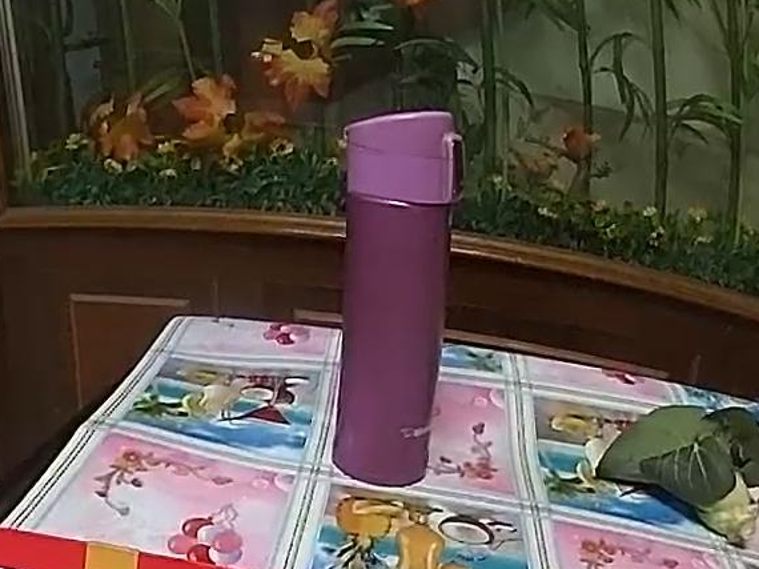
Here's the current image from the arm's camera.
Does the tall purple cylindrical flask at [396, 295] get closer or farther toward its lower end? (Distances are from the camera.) Farther
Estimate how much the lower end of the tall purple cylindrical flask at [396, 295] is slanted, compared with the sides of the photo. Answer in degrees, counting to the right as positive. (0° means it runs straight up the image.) -3
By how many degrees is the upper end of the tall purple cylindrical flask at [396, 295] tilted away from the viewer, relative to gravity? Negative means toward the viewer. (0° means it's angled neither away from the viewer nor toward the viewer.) 1
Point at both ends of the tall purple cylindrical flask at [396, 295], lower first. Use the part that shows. [377, 484] and [400, 106]
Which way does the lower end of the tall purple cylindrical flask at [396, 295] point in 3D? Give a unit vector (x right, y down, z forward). (-0.09, 0.96, 0.25)
